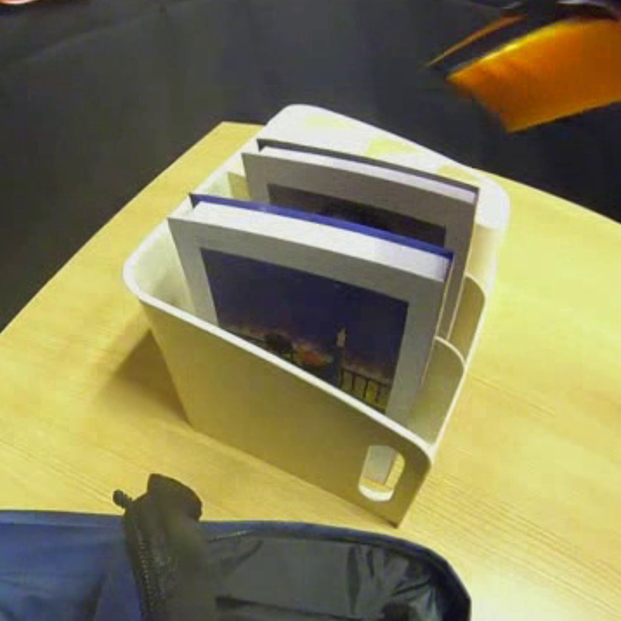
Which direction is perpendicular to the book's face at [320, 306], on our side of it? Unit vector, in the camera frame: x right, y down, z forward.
[-0.39, 0.62, -0.68]
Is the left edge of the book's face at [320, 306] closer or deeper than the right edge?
deeper
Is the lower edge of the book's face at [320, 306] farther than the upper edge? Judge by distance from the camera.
yep
